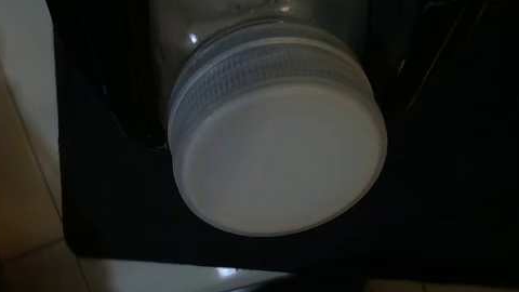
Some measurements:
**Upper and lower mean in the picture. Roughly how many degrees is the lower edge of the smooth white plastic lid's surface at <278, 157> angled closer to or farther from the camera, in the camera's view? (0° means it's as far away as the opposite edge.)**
Farther by 37°.

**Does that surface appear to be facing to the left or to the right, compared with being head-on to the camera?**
Right.

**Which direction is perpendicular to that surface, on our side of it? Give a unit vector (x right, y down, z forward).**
x=0.14, y=0.58, z=-0.80

